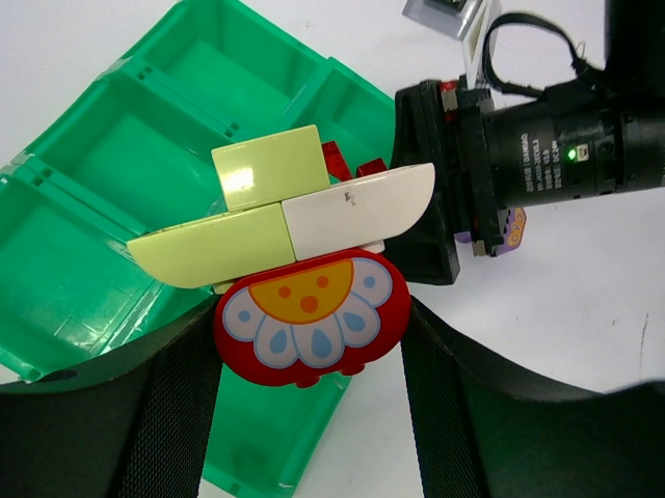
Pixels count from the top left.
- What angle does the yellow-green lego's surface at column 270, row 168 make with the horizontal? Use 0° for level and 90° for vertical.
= 27 deg
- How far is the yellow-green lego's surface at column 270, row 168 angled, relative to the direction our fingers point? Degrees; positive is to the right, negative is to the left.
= 8
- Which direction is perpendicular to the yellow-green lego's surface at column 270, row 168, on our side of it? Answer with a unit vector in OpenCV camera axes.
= [0.10, 0.20, -0.97]
